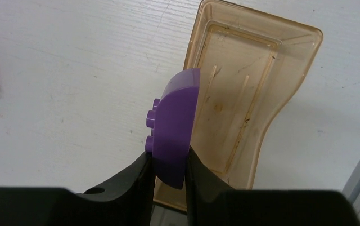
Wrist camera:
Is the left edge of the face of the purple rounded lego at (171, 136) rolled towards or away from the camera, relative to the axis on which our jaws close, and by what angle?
4° away.
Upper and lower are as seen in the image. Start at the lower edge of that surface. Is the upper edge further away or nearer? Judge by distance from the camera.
Nearer.
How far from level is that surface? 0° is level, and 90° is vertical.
6°.
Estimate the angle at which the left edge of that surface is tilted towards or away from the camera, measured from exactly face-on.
8° away.
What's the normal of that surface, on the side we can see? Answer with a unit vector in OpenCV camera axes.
x=-0.08, y=0.36, z=-0.93
